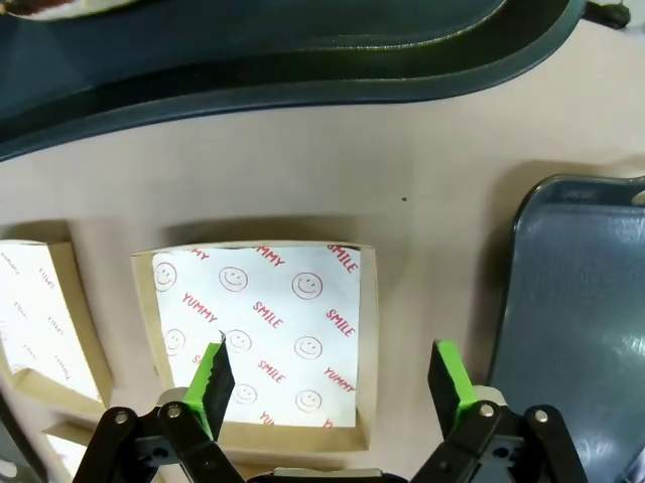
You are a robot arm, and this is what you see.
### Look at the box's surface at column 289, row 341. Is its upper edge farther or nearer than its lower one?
Nearer

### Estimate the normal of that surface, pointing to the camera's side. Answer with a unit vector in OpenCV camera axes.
x=-0.06, y=0.29, z=-0.96

